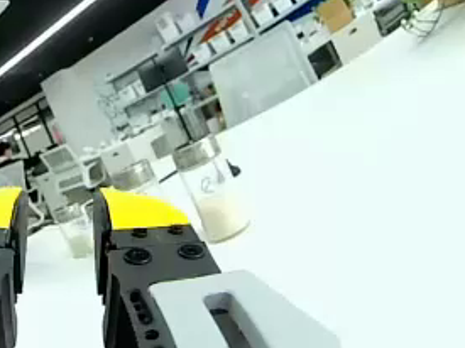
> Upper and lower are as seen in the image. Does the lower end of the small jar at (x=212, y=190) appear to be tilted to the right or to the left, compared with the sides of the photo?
To the right
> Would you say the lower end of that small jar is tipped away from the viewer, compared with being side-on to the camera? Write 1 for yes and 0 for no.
1
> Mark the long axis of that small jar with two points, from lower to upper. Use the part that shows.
(x=231, y=237) and (x=192, y=143)
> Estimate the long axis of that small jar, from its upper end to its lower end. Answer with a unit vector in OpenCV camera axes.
(0.40, 0.89, 0.21)
